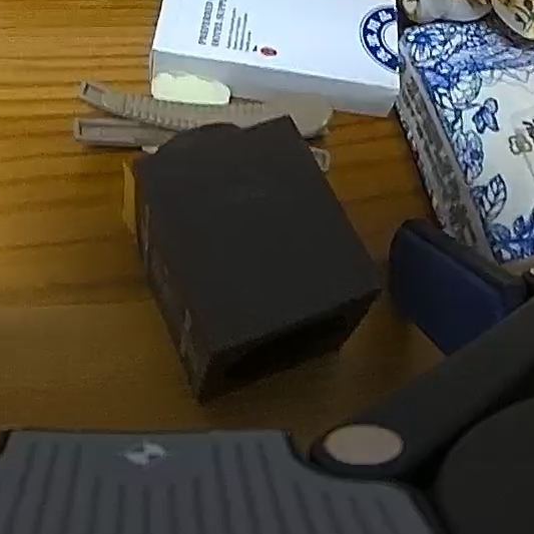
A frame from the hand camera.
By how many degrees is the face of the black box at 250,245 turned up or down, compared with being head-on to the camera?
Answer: Up by 26°
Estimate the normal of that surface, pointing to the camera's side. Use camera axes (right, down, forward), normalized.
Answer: (0.12, -0.41, -0.90)
